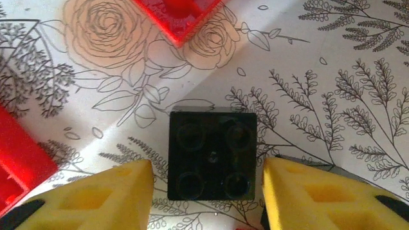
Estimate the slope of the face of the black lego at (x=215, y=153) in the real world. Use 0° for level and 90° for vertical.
0°
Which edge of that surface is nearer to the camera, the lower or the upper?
The upper edge
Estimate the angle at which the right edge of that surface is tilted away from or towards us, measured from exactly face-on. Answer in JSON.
{"direction": "away", "degrees": 7}
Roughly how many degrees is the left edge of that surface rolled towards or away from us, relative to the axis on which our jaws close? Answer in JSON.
{"direction": "towards", "degrees": 4}
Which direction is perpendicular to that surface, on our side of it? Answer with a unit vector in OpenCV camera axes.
x=0.07, y=0.14, z=-0.99
